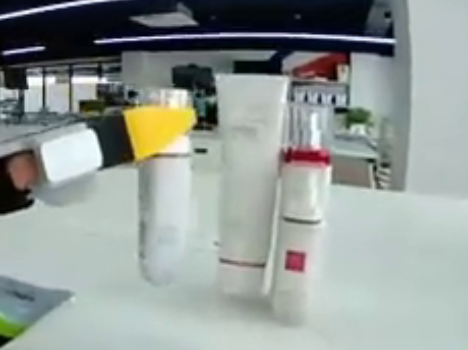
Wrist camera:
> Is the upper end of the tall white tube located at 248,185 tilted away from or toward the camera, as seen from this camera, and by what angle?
7° toward the camera
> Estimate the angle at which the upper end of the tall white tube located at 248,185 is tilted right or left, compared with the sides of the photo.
2° right
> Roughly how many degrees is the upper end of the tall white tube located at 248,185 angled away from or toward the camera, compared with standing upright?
3° away from the camera
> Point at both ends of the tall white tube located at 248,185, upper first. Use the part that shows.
249,74 and 241,296
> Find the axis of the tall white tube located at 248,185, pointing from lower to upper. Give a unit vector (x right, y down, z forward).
(0.03, -1.00, -0.08)
